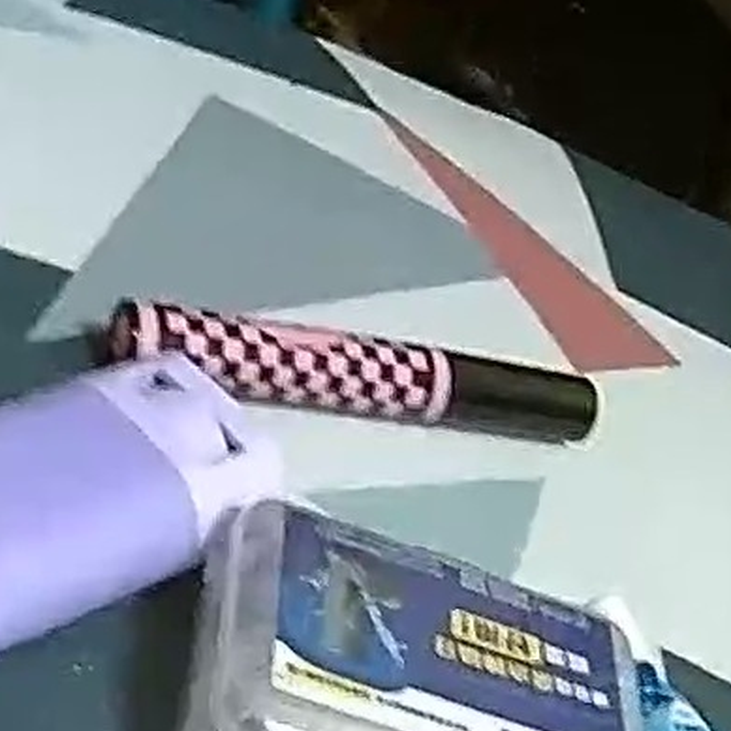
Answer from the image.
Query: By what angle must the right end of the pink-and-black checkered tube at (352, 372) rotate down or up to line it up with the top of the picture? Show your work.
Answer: Ends: right (596, 419); left (104, 330)
Result: Turn it up by 10 deg
